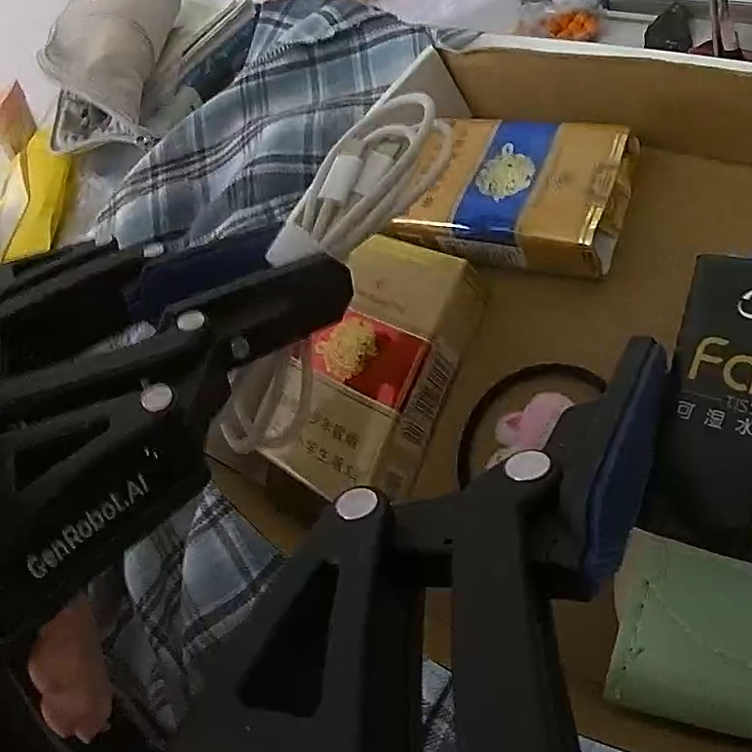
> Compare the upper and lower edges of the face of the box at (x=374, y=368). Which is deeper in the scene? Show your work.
Normal (right, down, forward): [-0.50, -0.38, -0.78]
Result: The upper edge.
